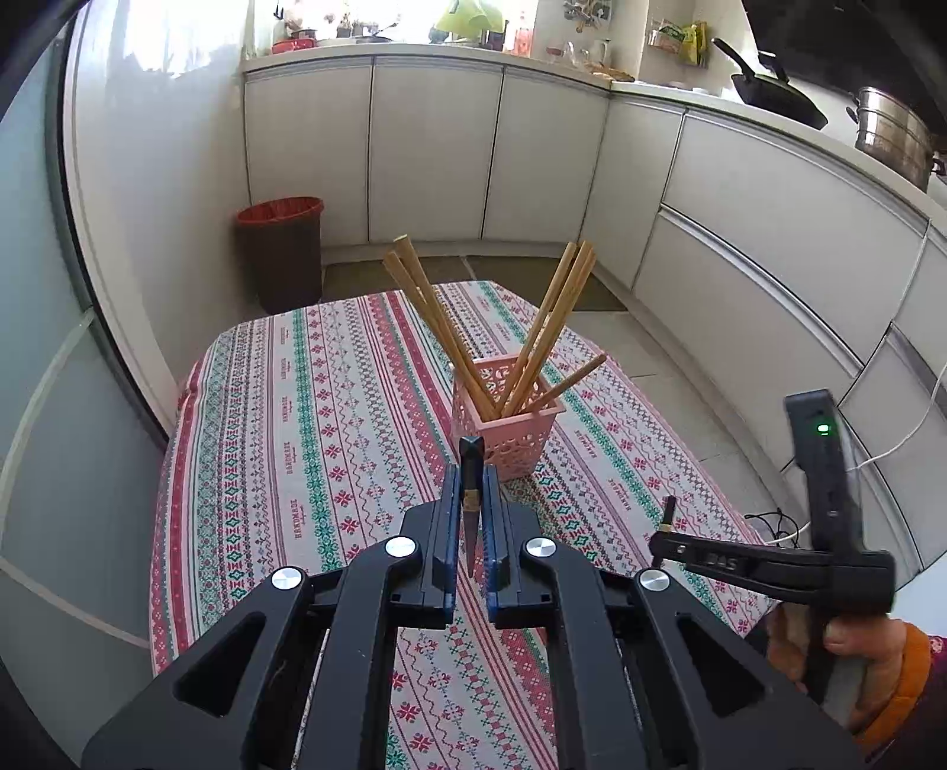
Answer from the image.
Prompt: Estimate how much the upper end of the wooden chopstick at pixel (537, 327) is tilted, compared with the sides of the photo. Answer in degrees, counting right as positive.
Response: 25

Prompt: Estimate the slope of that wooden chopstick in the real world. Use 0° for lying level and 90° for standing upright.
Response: 56 degrees.

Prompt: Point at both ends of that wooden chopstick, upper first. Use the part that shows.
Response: (575, 243) and (497, 410)

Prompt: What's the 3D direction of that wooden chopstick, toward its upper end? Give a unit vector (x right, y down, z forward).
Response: x=0.41, y=-0.89, z=-0.21

